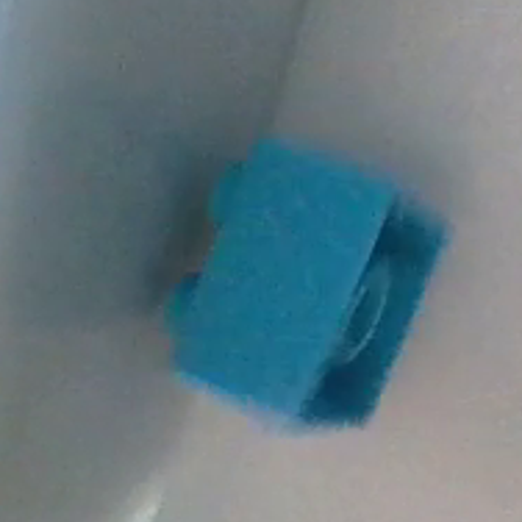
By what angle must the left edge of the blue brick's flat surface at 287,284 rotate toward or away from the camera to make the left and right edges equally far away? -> turn it 11 deg toward the camera
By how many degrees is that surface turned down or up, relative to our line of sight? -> 2 deg down
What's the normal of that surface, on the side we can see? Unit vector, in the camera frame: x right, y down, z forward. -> [-0.21, 0.01, -0.98]
